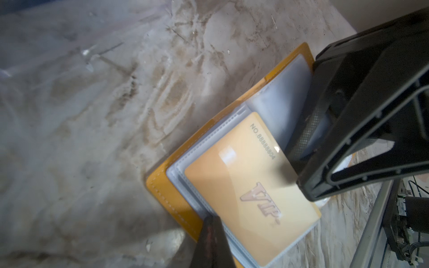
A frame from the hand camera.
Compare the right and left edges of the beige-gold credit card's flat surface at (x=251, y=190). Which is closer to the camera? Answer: left
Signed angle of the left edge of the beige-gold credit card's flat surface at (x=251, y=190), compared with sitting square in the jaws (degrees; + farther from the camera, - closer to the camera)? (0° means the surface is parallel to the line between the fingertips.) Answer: -8
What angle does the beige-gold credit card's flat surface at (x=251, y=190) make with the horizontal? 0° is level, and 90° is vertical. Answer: 28°
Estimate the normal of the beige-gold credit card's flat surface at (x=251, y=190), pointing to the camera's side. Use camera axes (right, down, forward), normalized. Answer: x=0.17, y=0.05, z=-0.98
